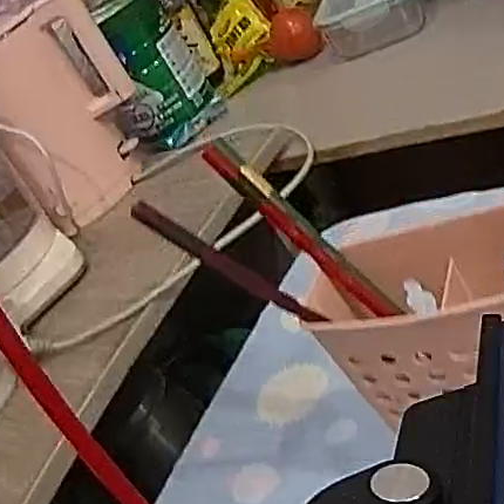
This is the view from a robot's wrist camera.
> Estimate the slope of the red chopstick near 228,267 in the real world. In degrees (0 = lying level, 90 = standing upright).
69°
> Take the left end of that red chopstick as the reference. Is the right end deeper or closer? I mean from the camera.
deeper
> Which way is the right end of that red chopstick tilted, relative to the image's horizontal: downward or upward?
down
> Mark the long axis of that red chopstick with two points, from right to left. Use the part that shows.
326,326 and 134,206
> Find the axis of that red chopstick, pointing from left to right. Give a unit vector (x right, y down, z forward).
[0.79, 0.49, 0.36]
